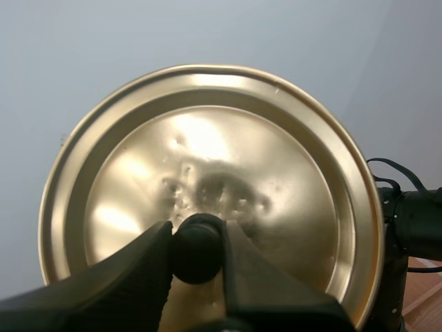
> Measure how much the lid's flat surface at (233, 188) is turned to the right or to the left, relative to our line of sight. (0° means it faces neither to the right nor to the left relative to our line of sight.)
3° to the left
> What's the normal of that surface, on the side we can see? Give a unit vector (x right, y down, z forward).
x=-0.09, y=0.00, z=-1.00
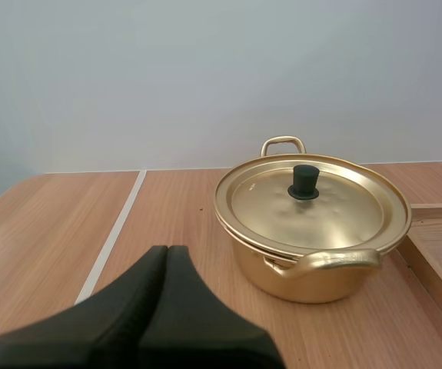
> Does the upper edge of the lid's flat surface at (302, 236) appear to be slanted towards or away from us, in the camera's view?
Away from us
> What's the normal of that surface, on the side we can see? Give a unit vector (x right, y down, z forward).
x=-0.05, y=-0.86, z=-0.51
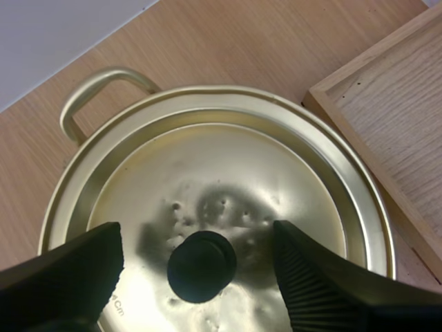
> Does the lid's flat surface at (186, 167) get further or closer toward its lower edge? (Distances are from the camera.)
Closer
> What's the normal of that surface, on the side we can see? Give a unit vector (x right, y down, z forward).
x=-0.12, y=-0.22, z=-0.97
